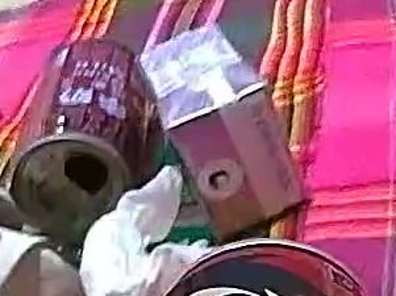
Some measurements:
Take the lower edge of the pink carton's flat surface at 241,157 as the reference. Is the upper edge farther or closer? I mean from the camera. closer
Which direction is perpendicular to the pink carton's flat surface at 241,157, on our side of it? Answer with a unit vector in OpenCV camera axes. [0.20, 0.42, -0.88]
